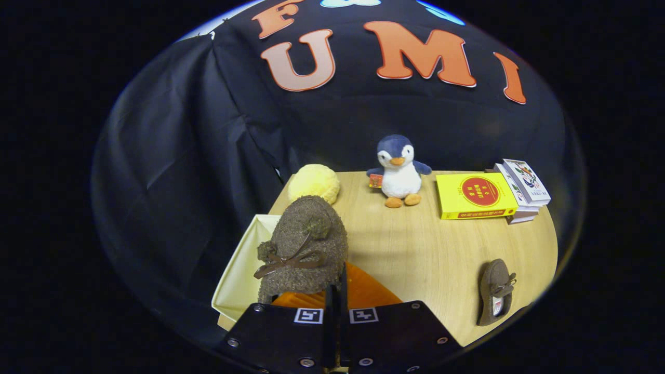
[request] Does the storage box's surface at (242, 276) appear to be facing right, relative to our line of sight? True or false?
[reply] true
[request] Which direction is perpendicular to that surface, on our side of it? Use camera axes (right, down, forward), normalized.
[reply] x=0.92, y=-0.07, z=-0.39
